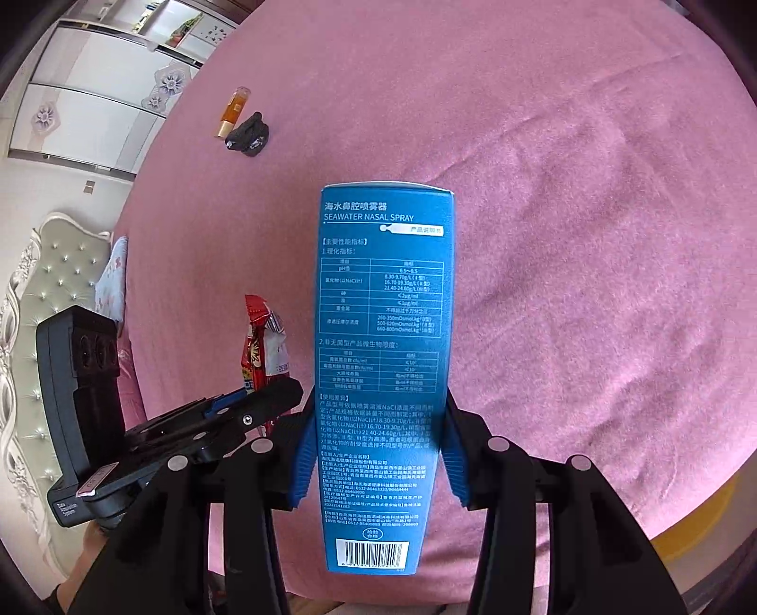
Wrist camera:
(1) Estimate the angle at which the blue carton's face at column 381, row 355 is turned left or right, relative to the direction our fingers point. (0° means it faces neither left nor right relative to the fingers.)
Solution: Left by 5 degrees
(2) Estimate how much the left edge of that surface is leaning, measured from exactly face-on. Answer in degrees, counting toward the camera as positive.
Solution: -4
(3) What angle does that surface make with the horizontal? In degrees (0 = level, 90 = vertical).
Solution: 27 degrees
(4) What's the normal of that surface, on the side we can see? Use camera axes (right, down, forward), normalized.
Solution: [-0.07, 0.03, -1.00]
